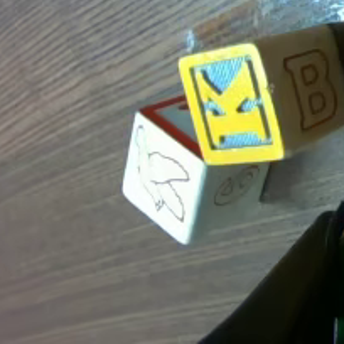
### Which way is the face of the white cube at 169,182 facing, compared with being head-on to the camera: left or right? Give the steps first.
Normal (right, down, forward): (-0.77, 0.32, -0.56)
Result: left

